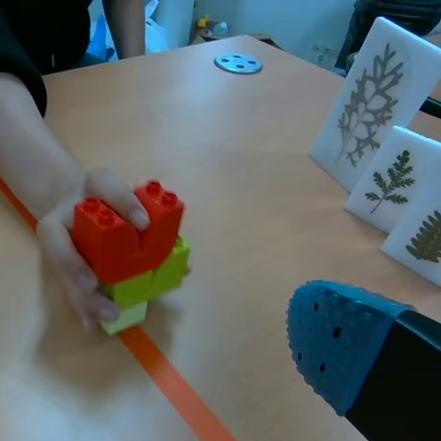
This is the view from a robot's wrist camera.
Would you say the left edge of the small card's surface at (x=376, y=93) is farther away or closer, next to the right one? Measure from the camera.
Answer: Farther away.
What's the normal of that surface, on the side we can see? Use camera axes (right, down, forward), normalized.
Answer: [-0.81, 0.04, -0.58]
